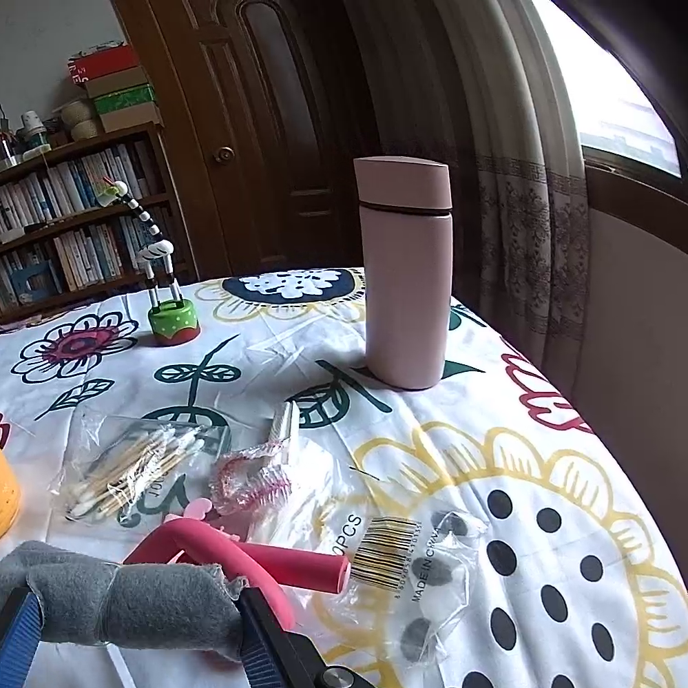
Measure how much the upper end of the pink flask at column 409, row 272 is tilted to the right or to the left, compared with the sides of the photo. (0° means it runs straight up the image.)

1 deg right

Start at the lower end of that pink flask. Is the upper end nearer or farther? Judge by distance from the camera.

nearer

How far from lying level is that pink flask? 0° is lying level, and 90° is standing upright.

88 deg

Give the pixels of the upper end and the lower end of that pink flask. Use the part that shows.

column 403, row 157 and column 401, row 388

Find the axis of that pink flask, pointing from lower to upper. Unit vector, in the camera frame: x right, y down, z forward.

x=0.03, y=-0.89, z=-0.45

